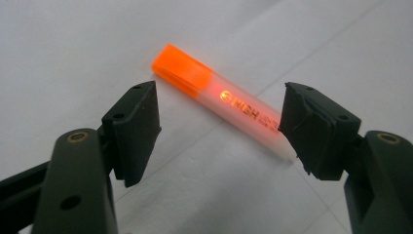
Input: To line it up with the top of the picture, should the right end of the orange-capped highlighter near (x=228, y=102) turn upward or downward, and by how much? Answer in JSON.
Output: {"turn": "up", "degrees": 35}
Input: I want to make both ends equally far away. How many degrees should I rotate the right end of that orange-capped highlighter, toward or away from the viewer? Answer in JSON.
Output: {"turn": "away", "degrees": 2}
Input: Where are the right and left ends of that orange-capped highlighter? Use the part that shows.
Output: (x=299, y=152) and (x=159, y=53)
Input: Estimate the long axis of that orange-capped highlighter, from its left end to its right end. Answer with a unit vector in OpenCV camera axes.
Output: (0.81, 0.58, -0.07)
